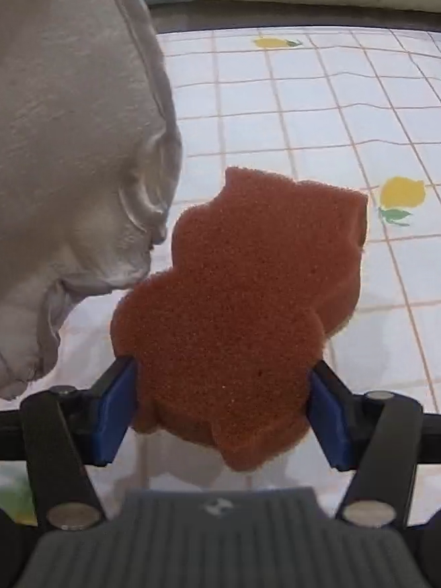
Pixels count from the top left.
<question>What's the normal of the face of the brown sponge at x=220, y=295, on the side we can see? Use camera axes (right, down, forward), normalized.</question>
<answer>[-0.08, -0.59, -0.80]</answer>
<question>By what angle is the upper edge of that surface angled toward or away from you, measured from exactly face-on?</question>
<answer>36° away.</answer>
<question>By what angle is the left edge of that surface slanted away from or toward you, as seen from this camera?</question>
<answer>5° away.</answer>
